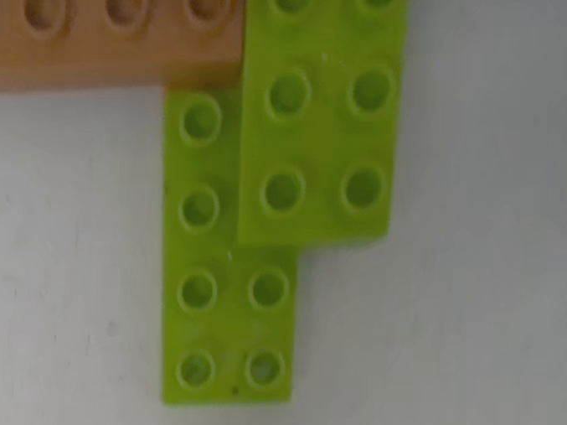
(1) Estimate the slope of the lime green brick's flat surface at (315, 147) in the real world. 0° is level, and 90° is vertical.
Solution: 2 deg.
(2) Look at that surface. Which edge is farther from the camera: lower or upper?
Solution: The upper edge.
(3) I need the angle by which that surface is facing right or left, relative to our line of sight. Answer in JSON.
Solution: {"direction": "right", "degrees": 20}
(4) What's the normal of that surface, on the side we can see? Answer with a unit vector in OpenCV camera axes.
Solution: (0.30, -0.16, -0.94)
